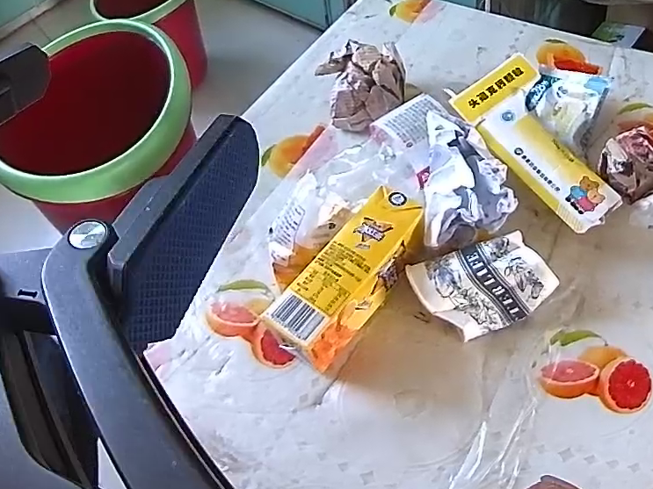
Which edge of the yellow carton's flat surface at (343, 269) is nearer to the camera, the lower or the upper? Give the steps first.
Normal (right, down, forward): [-0.10, -0.47, -0.88]
Result: the lower edge
